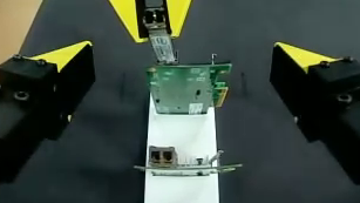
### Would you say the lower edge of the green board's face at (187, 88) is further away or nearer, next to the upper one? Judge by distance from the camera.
Further away

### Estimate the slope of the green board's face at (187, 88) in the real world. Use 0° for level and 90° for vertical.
90 deg

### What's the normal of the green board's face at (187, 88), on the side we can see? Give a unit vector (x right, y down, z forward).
x=-0.01, y=0.95, z=-0.32

